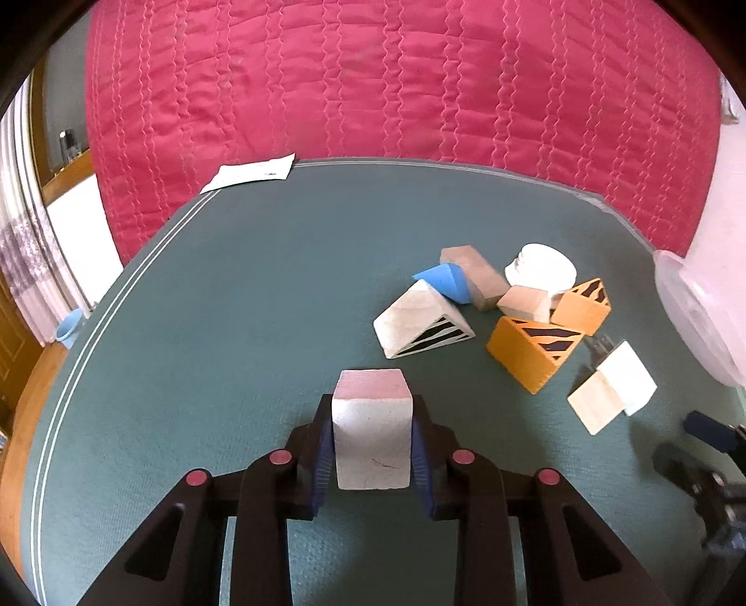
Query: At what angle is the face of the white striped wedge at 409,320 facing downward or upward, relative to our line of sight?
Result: up by 21°
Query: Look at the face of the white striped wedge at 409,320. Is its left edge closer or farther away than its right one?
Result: farther away
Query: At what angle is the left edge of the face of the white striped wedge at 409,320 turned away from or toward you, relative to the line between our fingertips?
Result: away by 39°
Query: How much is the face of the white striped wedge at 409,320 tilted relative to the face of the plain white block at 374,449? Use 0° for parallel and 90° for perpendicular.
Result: 51°
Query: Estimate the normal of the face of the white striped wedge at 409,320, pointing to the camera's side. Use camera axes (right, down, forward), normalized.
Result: (-0.62, -0.35, -0.70)
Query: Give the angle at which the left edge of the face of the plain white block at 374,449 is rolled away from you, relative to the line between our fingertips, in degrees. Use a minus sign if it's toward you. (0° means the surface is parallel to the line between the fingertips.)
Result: -1
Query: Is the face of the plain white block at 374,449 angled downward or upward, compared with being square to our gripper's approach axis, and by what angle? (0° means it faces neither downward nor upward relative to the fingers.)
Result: up by 4°
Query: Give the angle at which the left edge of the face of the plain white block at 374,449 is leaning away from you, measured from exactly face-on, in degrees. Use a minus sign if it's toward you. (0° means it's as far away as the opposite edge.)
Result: -2
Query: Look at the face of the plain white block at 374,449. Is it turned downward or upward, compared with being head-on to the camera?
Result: down
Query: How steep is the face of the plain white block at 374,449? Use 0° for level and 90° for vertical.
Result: 53°
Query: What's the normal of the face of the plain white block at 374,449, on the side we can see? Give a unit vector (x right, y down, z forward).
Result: (0.03, 0.12, -0.99)
